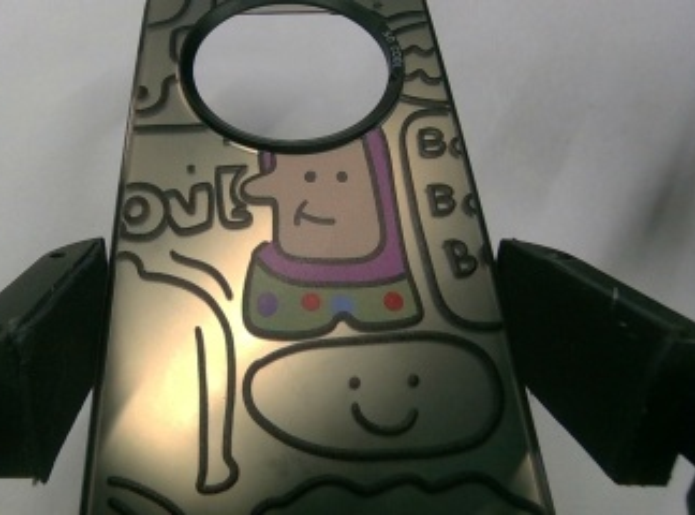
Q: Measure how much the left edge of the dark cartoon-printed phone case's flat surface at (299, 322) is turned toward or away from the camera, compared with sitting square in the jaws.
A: 0°.
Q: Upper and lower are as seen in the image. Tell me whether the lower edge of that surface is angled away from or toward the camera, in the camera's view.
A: Toward the camera.
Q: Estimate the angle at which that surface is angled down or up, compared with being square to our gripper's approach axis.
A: 42° up.
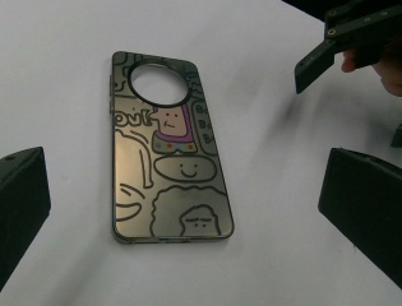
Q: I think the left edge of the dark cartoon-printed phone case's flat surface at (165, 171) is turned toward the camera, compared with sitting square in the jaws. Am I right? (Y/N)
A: Y
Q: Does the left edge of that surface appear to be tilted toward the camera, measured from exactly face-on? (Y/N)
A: Y
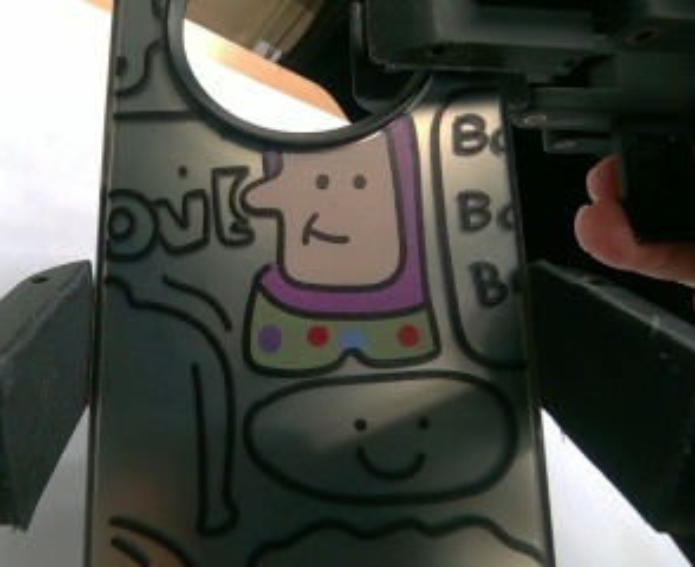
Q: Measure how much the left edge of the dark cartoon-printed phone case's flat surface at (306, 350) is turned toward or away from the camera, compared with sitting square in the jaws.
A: 2° away from the camera.
